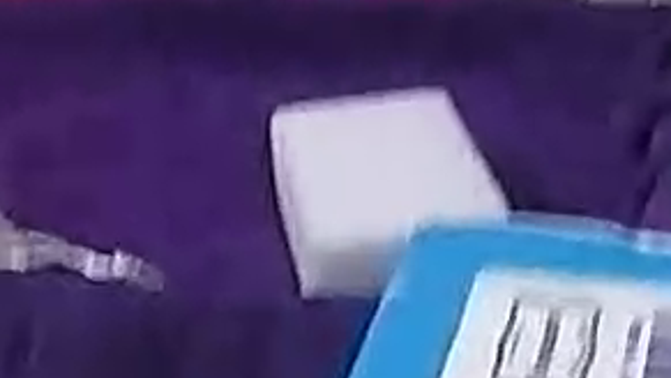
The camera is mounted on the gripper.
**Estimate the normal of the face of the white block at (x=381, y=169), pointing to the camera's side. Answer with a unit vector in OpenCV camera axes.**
x=-0.12, y=-0.87, z=-0.48

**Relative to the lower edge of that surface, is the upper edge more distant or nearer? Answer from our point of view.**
More distant

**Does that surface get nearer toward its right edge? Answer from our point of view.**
Yes

